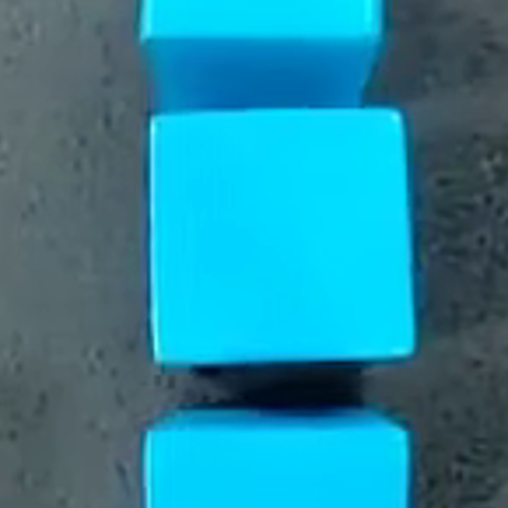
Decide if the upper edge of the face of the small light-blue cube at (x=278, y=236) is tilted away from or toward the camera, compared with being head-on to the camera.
away
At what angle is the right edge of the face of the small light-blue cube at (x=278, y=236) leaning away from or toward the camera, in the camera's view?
0°
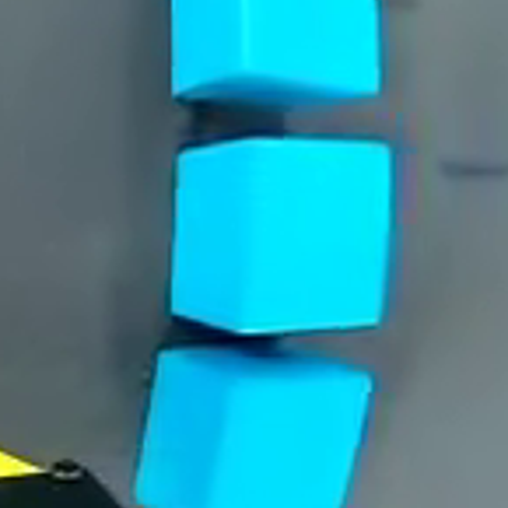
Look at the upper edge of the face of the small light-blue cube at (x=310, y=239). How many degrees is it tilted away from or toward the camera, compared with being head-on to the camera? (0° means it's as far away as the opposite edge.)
toward by 6°
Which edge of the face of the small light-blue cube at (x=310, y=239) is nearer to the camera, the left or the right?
left
